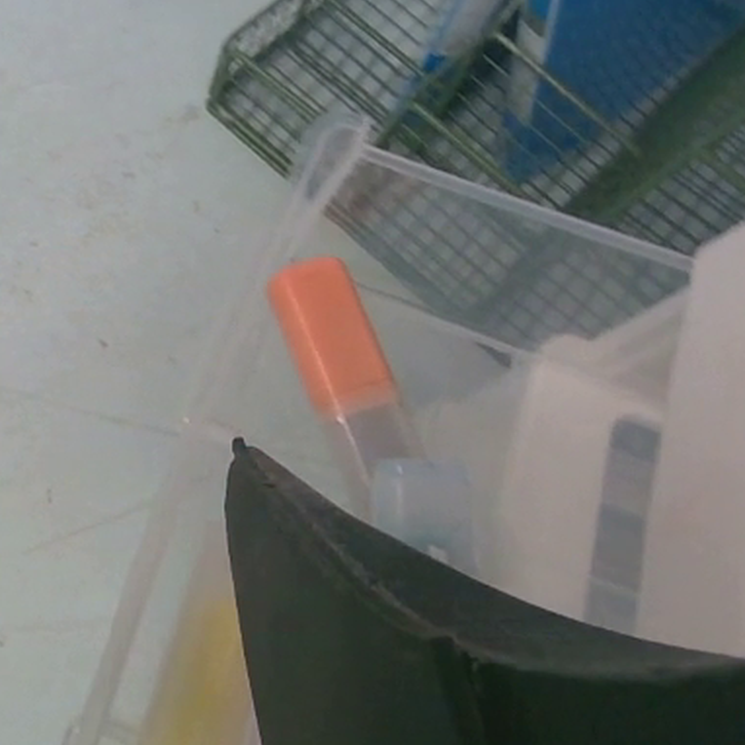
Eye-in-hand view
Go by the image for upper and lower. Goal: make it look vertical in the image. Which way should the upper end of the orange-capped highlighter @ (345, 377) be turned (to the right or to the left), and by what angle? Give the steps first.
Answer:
Ends: upper (298, 261); lower (394, 498)
Result: turn it right by 22°
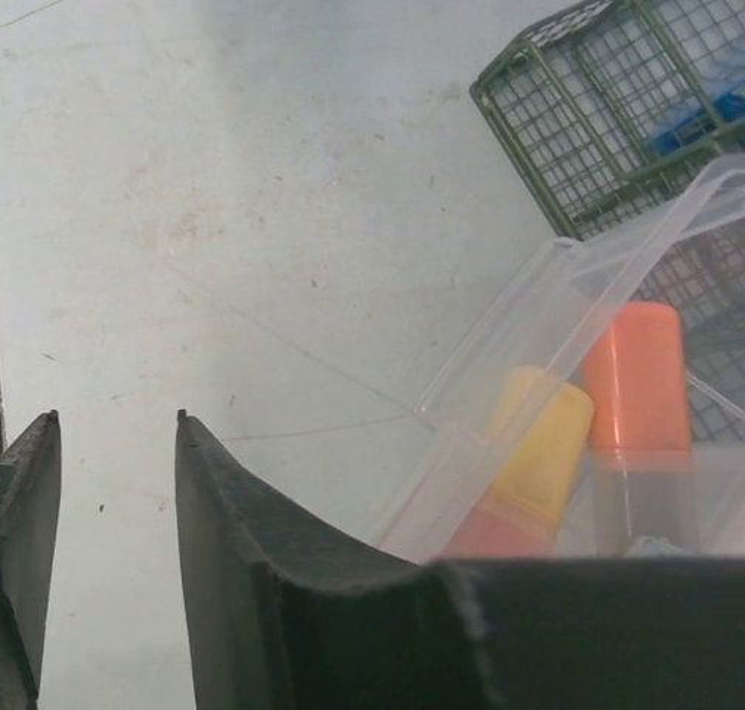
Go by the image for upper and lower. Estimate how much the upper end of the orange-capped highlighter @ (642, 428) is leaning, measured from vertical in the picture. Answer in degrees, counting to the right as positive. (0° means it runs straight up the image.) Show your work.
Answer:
Ends: upper (634, 302); lower (650, 560)
Result: -3
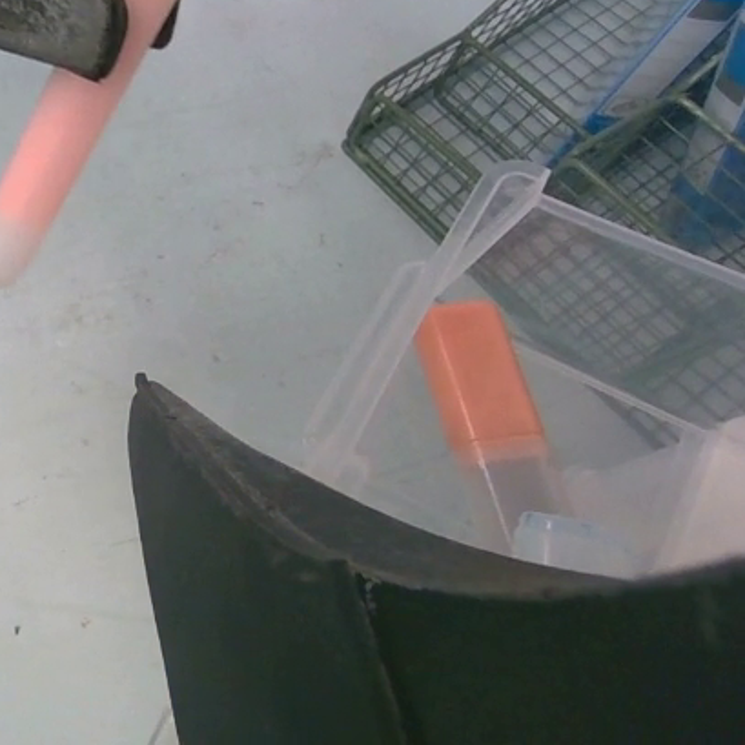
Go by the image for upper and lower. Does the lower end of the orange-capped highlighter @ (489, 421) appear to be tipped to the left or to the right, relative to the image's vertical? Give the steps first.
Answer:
Ends: lower (532, 550); upper (449, 301)
Result: right
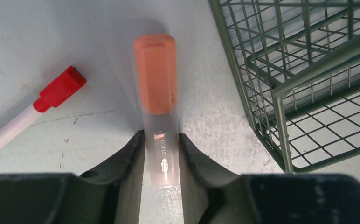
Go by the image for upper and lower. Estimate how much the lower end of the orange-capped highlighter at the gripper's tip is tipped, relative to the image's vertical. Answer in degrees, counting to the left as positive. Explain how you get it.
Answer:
Ends: lower (164, 187); upper (154, 34)
Result: -4
